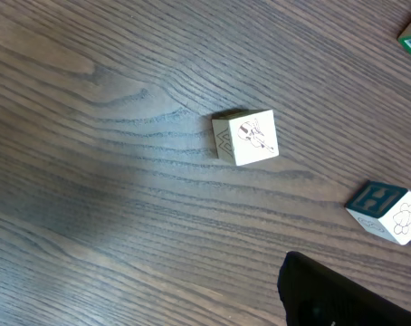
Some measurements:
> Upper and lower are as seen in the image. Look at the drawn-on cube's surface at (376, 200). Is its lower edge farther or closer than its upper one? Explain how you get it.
Normal (right, down, forward): x=-0.60, y=-0.69, z=-0.42
Result: closer
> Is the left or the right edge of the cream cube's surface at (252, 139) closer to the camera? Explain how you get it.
Normal (right, down, forward): x=0.34, y=0.14, z=-0.93
Result: left
